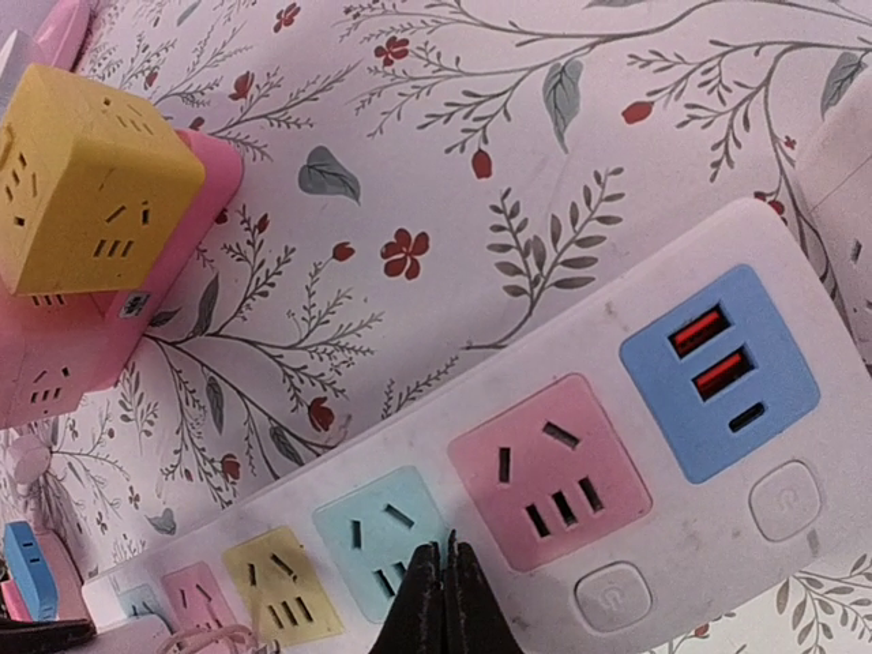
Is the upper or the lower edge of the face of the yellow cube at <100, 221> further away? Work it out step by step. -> Normal (right, down, forward): [0.71, 0.70, -0.10]
Result: lower
